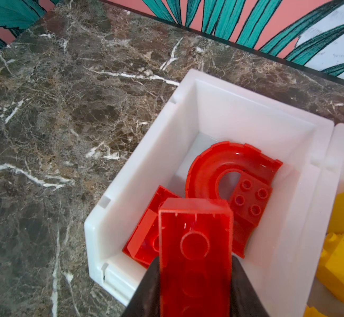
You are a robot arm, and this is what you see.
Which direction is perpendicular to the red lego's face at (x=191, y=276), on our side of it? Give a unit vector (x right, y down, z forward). (-0.12, -0.05, -0.99)
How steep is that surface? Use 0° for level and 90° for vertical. 21 deg
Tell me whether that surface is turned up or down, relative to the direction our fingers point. up
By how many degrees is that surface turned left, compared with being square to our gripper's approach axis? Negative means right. 1
